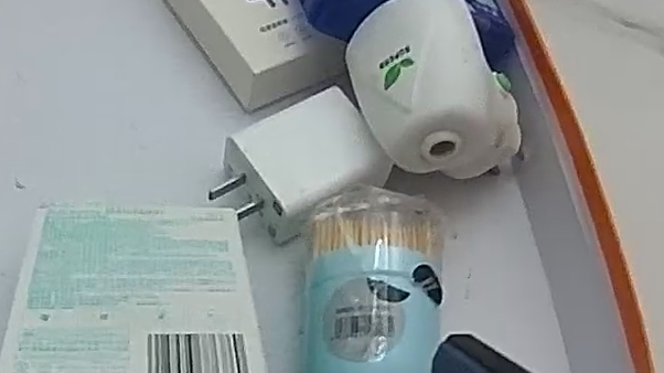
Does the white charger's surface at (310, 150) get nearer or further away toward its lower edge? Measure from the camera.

Nearer

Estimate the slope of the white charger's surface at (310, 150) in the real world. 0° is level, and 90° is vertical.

4°

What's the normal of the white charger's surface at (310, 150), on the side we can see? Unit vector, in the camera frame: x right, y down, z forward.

[0.12, -0.52, -0.84]

